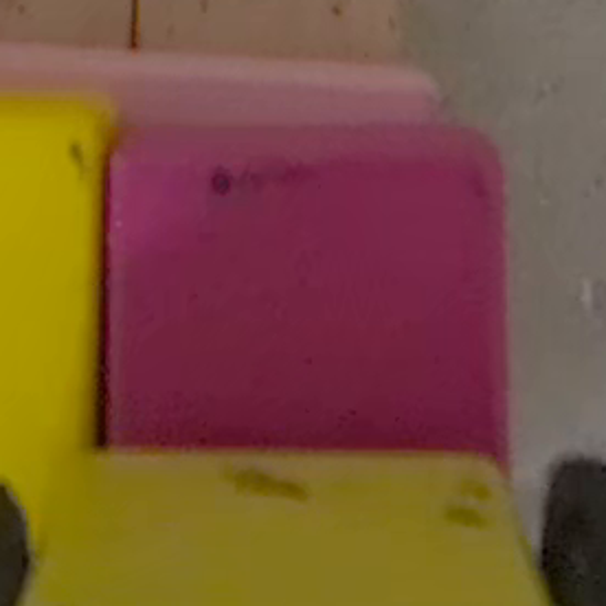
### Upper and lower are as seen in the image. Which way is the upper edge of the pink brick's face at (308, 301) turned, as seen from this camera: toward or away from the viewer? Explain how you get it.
Normal (right, down, forward): x=0.02, y=0.22, z=-0.98
Result: Toward.

